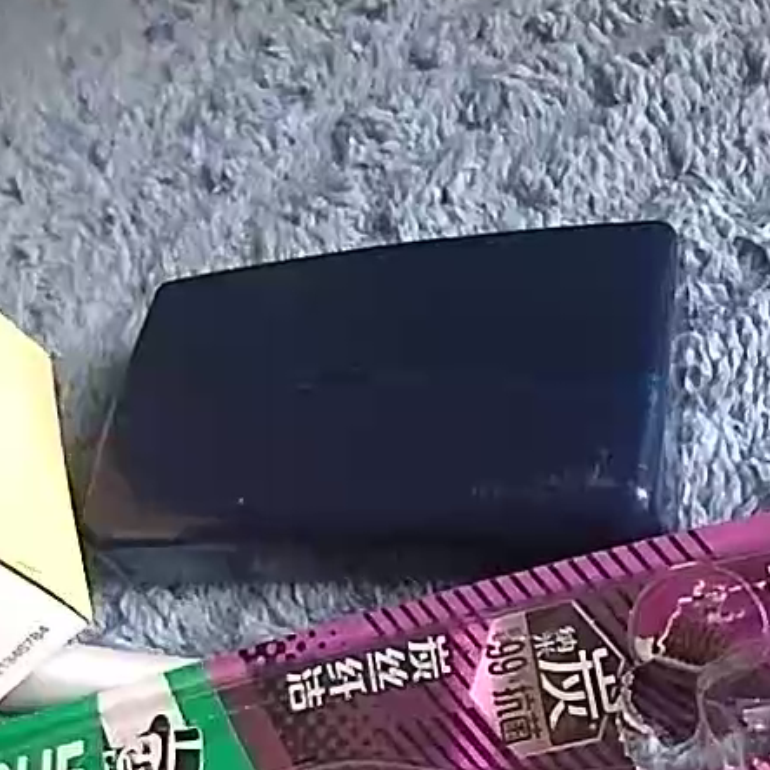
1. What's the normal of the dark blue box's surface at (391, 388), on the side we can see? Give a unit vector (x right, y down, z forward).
x=-0.40, y=-0.48, z=-0.78
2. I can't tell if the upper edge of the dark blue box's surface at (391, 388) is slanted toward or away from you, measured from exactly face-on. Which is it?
Away from me
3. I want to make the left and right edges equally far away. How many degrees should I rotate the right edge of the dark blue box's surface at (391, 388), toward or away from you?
Turn it away from me by 27 degrees
